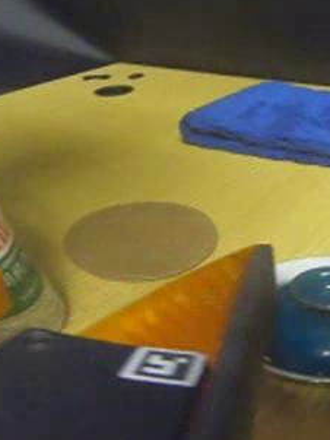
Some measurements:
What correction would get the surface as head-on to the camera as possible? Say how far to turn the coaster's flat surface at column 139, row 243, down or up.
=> Turn it down by 53°
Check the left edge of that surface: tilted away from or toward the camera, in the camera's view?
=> Away
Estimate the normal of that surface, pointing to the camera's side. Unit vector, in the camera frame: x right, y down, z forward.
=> (-0.16, -0.82, -0.55)
